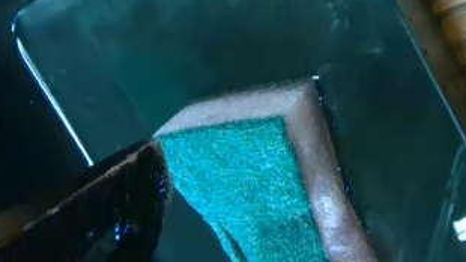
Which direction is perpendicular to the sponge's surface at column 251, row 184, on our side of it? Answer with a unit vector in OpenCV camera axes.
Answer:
(-0.51, 0.49, -0.71)
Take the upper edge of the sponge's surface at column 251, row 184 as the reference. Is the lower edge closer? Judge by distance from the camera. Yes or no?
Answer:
No.
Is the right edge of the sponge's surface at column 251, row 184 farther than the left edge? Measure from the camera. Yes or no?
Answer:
No.
